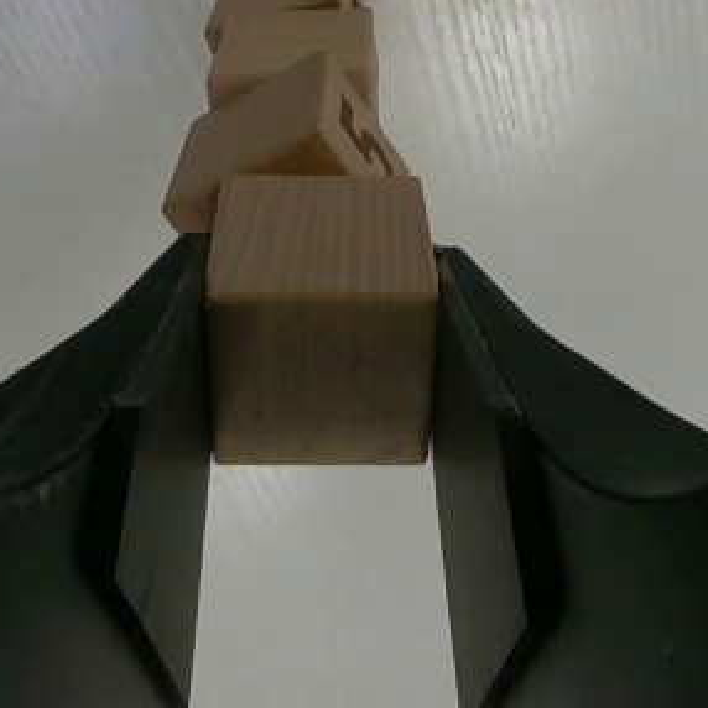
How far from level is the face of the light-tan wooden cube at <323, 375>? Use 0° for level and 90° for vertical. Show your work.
Normal (right, down, forward): [0.01, 0.62, -0.79]
Up: [-0.03, 0.67, -0.74]
Result: 5 degrees
